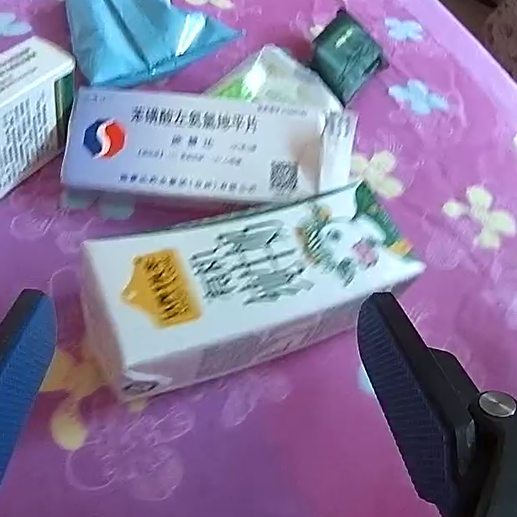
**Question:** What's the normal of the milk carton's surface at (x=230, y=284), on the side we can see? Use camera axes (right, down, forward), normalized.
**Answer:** (0.28, -0.49, -0.83)

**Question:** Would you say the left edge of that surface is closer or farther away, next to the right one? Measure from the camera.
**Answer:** Closer.

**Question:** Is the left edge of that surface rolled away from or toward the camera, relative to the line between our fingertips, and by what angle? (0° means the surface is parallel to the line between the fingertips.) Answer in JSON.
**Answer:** {"direction": "toward", "degrees": 11}

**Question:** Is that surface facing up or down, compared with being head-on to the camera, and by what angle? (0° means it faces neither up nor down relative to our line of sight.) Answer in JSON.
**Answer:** {"direction": "up", "degrees": 27}

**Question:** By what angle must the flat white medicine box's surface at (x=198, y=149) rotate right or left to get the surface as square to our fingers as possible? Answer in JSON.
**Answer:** {"turn": "left", "degrees": 4}

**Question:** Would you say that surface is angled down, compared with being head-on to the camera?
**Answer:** No.

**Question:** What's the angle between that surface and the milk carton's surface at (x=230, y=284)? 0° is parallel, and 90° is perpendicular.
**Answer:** 21 degrees.

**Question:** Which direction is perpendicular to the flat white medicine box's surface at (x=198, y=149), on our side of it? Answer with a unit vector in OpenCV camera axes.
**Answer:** (0.17, -0.17, -0.97)

